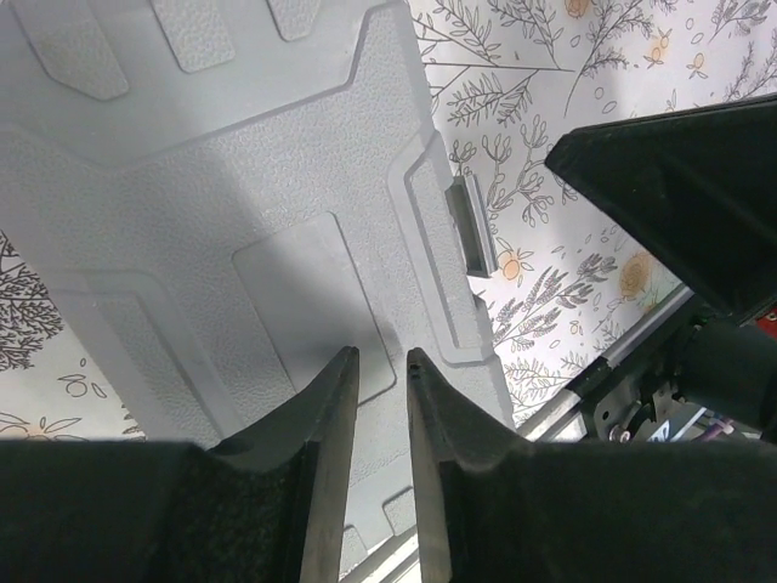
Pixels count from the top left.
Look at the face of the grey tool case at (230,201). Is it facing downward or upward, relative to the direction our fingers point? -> upward
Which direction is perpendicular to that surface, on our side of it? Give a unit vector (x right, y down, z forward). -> x=0.41, y=0.27, z=-0.87
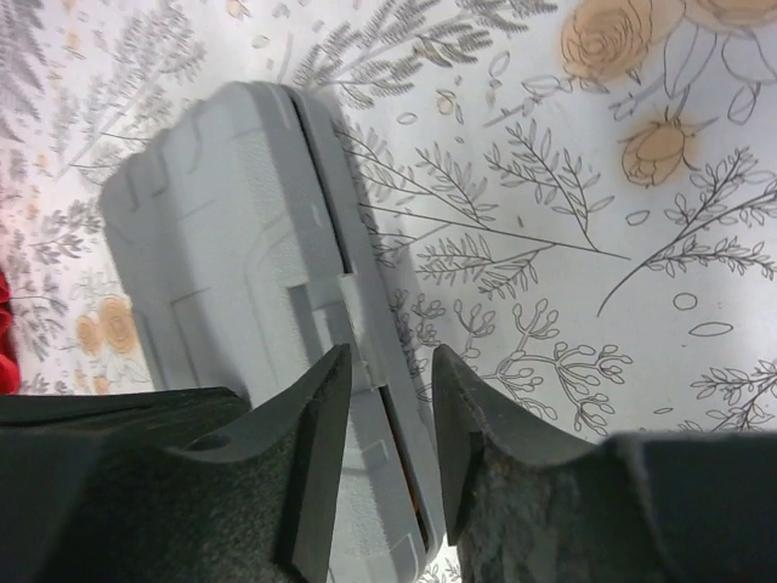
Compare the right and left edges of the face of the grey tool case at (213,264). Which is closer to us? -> the right edge
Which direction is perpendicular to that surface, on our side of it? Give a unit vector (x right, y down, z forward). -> x=-0.55, y=0.18, z=-0.82
